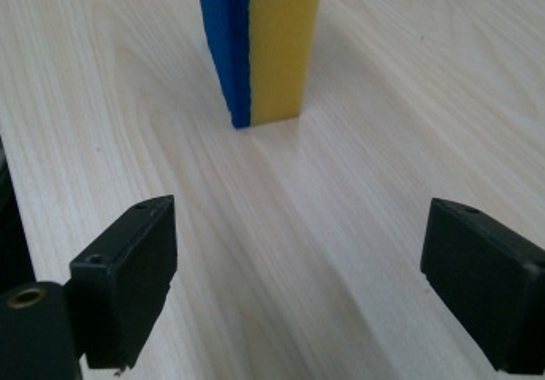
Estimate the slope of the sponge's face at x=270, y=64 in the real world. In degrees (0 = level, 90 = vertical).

88 degrees

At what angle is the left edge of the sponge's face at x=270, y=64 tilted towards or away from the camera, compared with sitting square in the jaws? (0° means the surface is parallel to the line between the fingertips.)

Towards the camera by 15 degrees

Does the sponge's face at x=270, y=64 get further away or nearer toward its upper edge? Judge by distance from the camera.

Nearer

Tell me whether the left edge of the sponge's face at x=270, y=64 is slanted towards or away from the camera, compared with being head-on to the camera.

Towards the camera

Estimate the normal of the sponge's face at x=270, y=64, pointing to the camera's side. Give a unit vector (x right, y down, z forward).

(0.27, 0.86, -0.43)

